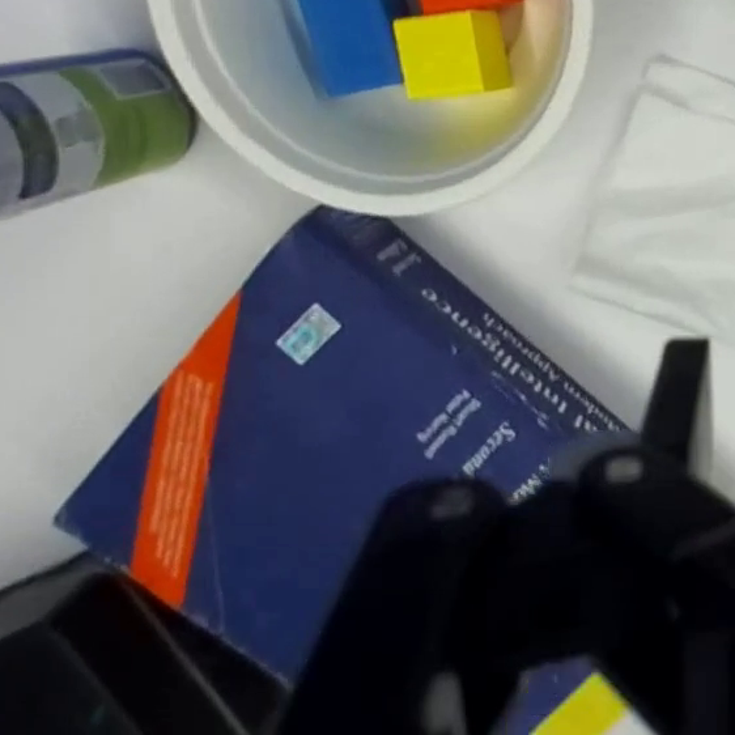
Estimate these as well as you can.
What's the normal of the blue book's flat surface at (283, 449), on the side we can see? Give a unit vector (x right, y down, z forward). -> (-0.40, 0.31, -0.86)
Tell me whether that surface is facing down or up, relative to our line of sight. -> Down
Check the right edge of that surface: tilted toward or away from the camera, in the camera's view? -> Toward the camera
